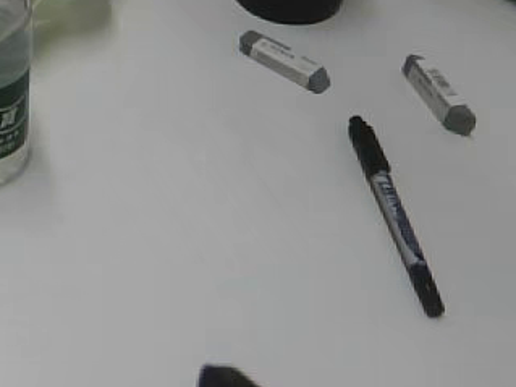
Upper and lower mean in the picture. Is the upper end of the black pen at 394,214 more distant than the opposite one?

Yes.

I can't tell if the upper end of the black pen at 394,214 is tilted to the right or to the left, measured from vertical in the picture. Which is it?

Left.

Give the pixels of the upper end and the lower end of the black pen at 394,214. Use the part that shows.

354,117 and 437,317

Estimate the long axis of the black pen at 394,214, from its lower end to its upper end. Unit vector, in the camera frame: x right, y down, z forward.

x=-0.20, y=-0.76, z=0.62

